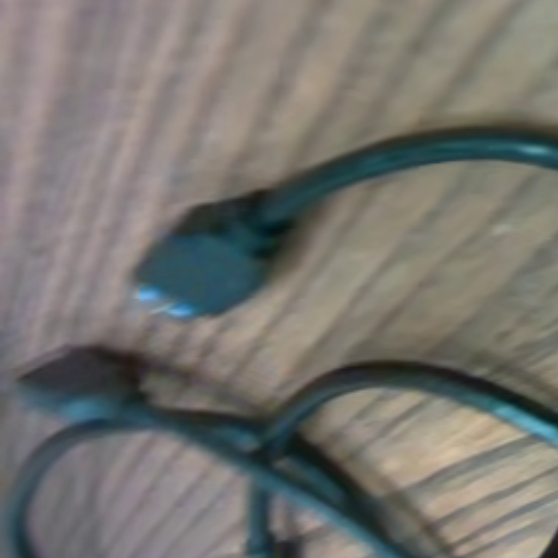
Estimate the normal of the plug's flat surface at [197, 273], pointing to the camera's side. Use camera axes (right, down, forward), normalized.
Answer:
(-0.56, 0.62, -0.55)
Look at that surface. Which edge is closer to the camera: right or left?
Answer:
right
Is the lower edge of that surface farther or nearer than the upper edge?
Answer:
farther
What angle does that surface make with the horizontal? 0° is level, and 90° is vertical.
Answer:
18 deg
